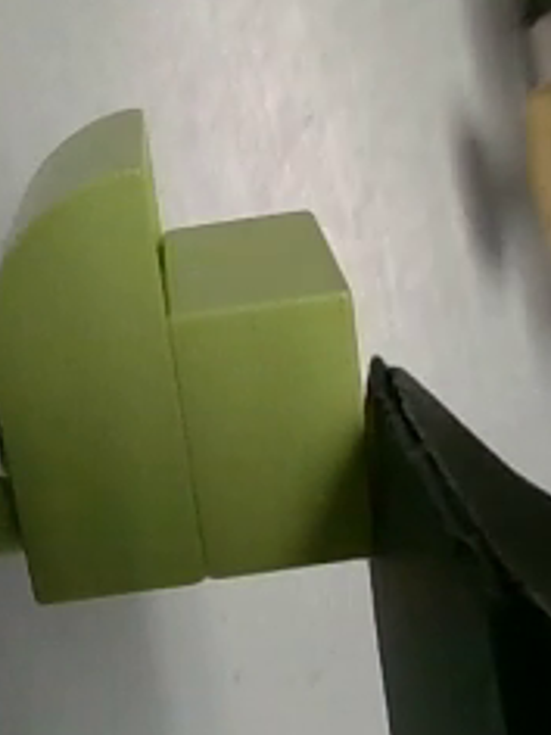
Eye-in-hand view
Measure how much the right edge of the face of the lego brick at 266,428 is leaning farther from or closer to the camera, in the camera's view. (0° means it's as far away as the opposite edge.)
7 deg farther from the camera
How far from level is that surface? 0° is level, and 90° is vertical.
18 deg
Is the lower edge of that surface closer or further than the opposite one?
further
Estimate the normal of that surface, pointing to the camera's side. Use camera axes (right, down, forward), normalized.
x=0.12, y=0.37, z=-0.92
